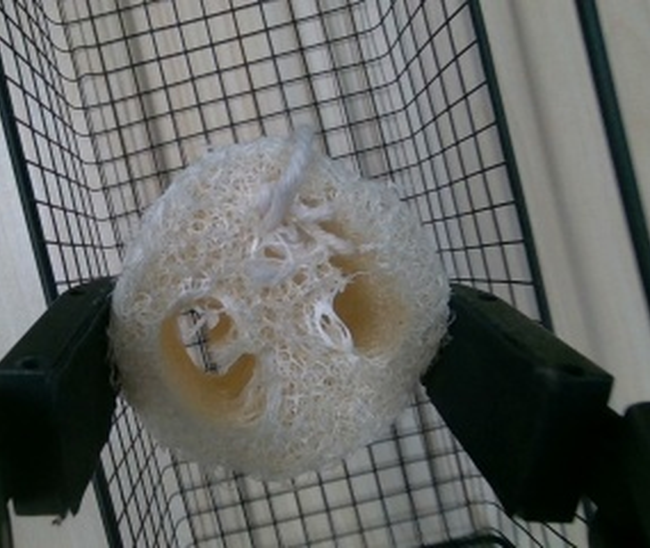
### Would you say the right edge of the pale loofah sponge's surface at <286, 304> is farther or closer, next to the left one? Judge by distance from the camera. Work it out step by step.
Normal (right, down, forward): [0.24, 0.15, -0.96]
Result: Farther.

